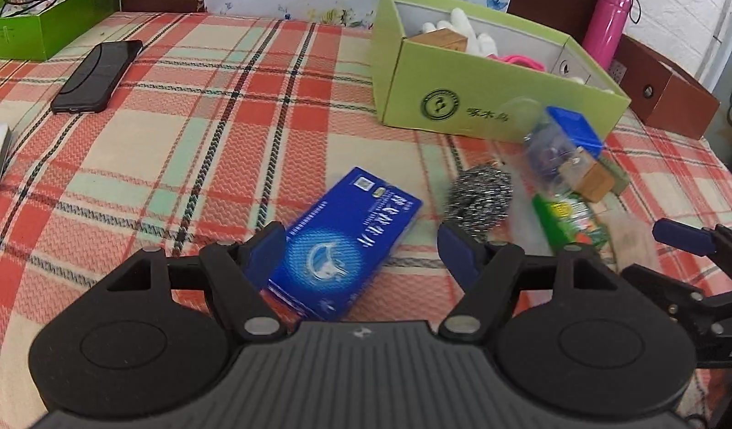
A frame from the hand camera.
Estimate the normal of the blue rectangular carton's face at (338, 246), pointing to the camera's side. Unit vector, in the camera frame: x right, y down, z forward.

(0.18, -0.64, -0.74)

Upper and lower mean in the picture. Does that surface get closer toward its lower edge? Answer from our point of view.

yes

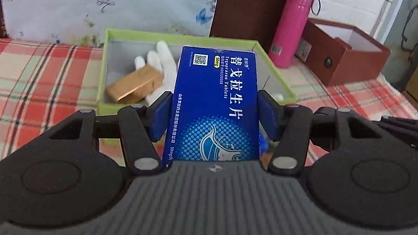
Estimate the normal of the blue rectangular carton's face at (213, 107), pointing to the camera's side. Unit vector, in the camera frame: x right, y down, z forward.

(0.04, -0.46, -0.89)

